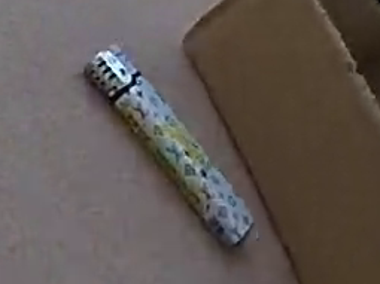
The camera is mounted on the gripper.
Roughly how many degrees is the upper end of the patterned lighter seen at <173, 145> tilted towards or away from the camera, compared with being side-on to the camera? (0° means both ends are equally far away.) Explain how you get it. Ends: upper <97, 54>; lower <245, 240>
Axis, lower to upper (right, down, forward): [-0.63, -0.78, -0.02]
Result: 1° towards the camera
